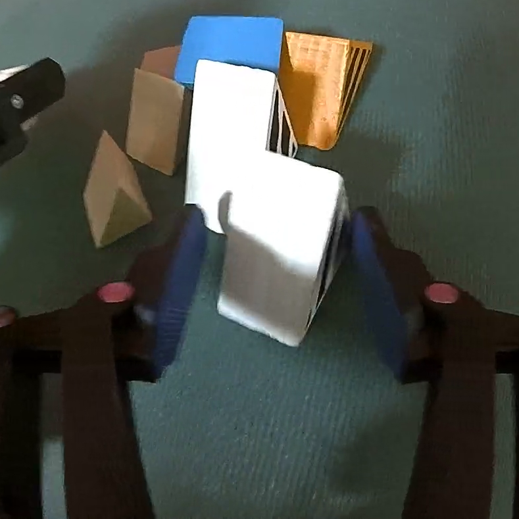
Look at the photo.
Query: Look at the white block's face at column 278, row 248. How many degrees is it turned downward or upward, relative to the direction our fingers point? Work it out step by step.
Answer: Normal (right, down, forward): [-0.47, 0.36, -0.81]
Fingers: [0.03, -0.59, 0.81]
Result: Upward by 12°.
